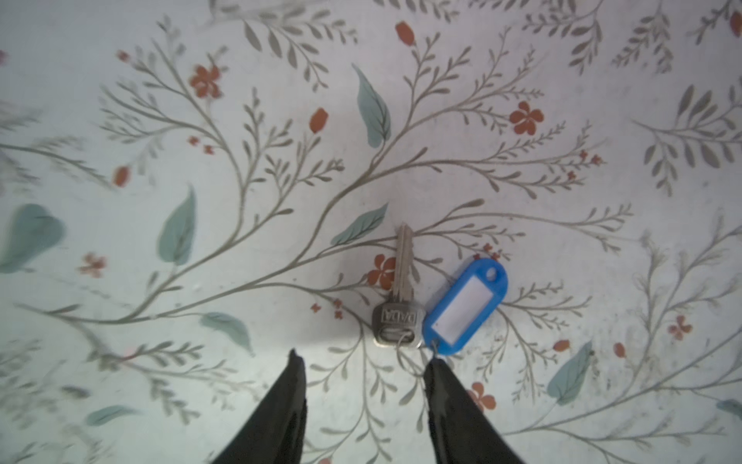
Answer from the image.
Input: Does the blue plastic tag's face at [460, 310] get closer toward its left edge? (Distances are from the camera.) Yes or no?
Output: Yes.
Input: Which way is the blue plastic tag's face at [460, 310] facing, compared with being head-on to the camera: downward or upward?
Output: Down.
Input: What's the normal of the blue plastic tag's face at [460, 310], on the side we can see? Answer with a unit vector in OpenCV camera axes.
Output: (0.10, 0.10, -0.99)
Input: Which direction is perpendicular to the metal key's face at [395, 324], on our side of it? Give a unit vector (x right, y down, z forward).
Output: (0.06, 0.18, -0.98)
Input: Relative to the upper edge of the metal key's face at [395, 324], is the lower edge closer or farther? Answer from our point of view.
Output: Farther.
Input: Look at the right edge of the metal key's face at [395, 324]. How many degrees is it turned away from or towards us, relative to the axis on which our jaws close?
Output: Away by 3°.
